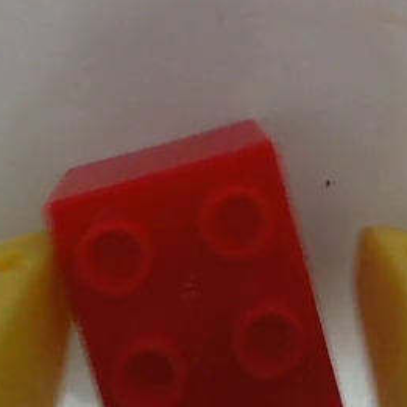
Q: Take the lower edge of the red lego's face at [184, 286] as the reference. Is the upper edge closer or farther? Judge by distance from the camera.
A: Closer.
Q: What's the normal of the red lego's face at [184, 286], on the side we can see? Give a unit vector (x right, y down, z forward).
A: x=0.00, y=0.29, z=-0.96
